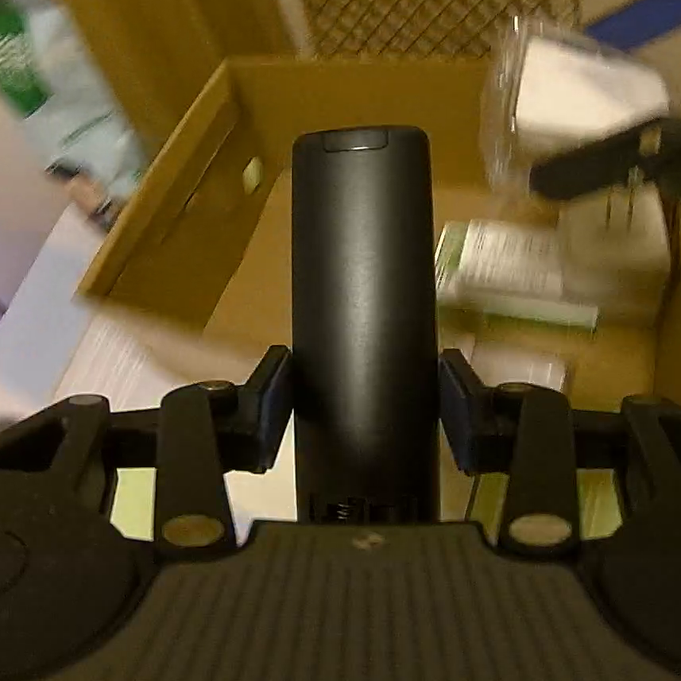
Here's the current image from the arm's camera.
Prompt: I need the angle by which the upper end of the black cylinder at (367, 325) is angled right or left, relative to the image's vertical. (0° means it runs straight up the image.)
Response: 1 degree right

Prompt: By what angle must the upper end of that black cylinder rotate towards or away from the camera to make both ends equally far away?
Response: turn it 1 degree towards the camera

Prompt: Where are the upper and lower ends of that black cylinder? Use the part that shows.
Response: (369, 126) and (365, 522)

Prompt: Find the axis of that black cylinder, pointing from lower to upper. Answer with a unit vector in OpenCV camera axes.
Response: x=0.01, y=-1.00, z=-0.01

